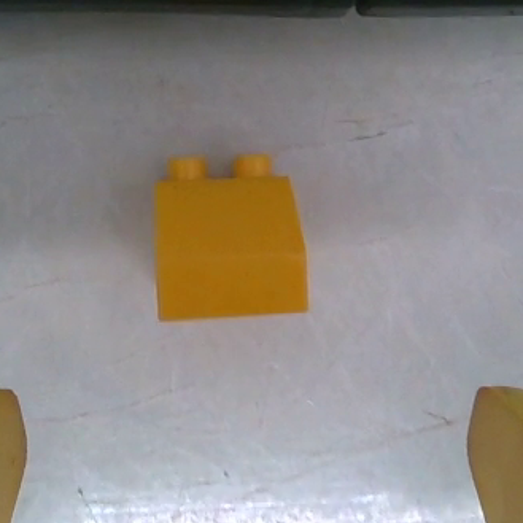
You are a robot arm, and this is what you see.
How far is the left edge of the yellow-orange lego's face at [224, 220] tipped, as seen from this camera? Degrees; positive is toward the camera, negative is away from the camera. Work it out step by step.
Normal (right, down, forward): x=0.07, y=-0.62, z=-0.78
Result: 2
